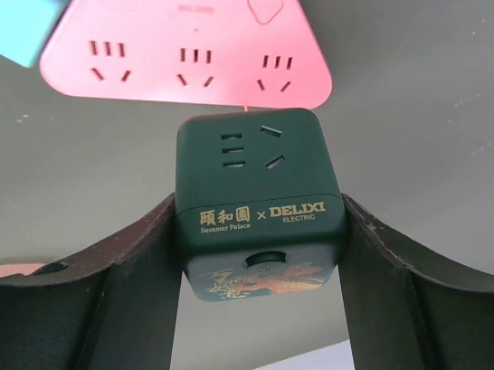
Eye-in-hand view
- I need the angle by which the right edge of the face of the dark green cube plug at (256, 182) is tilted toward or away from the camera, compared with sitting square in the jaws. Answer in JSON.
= {"direction": "away", "degrees": 1}
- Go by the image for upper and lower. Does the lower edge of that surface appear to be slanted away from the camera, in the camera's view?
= no
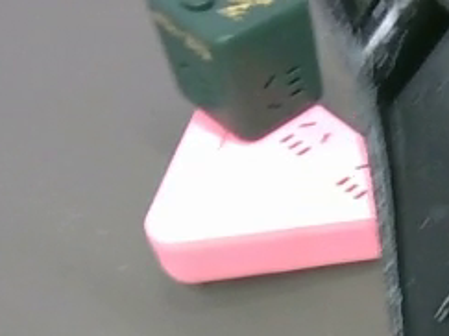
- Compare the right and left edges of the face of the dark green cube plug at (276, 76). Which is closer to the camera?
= the left edge
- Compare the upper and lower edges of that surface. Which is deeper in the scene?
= the lower edge
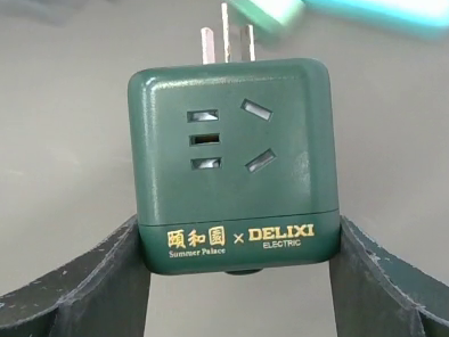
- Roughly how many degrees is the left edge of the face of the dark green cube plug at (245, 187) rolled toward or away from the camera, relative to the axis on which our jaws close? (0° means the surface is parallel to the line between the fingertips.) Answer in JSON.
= {"direction": "toward", "degrees": 2}
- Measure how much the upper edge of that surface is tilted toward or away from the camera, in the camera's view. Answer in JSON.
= {"direction": "toward", "degrees": 6}
